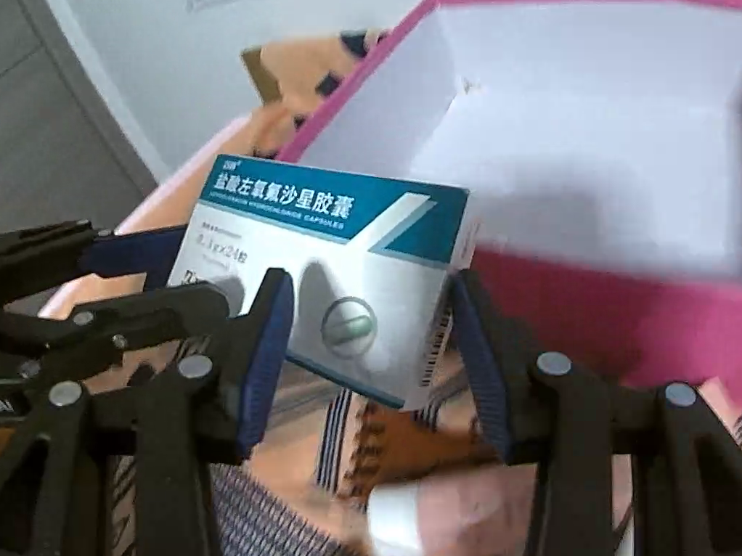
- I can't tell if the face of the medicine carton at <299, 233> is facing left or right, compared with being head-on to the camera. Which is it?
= Left.
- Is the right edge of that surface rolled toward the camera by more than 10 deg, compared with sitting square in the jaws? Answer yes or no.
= Yes.
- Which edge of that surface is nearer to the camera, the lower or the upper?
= The lower edge.
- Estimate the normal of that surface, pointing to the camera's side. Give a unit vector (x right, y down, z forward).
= (-0.51, -0.20, -0.84)
